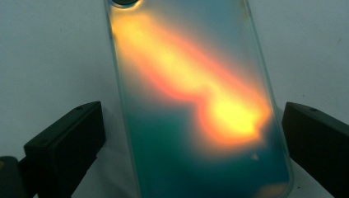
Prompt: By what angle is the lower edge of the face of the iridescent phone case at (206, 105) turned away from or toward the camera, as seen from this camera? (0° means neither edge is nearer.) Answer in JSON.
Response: {"direction": "toward", "degrees": 5}

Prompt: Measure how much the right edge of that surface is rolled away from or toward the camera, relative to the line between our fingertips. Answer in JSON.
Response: {"direction": "toward", "degrees": 1}

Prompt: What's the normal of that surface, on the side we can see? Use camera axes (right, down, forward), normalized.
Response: (-0.01, -0.12, -0.99)

